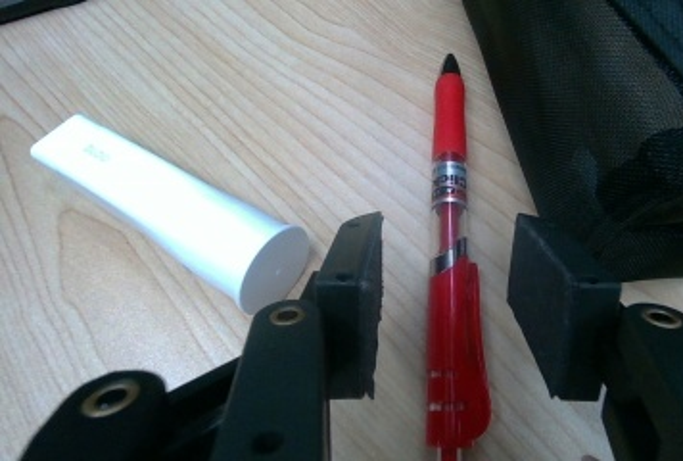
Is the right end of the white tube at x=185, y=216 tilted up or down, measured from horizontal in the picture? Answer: down
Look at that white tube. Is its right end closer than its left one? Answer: yes
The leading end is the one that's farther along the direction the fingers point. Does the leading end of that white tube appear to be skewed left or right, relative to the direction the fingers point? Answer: left
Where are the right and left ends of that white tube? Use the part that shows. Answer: x=291, y=287 and x=50, y=127
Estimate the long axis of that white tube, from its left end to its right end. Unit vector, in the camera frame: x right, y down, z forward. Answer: [0.78, 0.45, -0.44]
